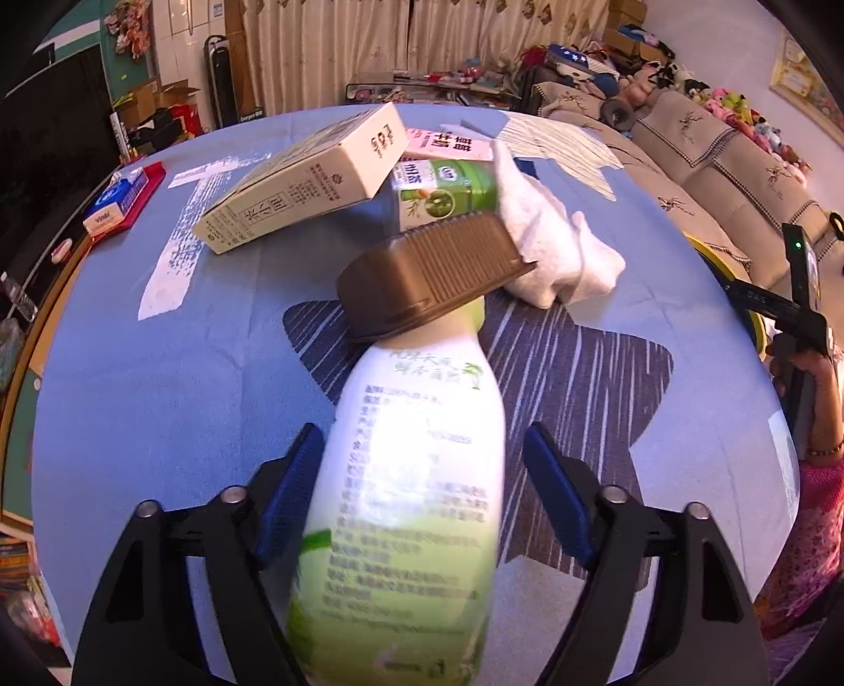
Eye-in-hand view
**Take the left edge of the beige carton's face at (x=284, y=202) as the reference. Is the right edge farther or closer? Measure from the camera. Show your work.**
Normal (right, down, forward): [-0.14, 0.84, -0.52]
Result: closer

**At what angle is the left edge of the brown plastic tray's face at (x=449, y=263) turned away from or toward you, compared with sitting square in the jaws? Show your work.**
Normal (right, down, forward): [0.34, -0.15, -0.93]
Line between the fingertips: [1.00, 0.01, 0.02]
Result: toward by 19 degrees

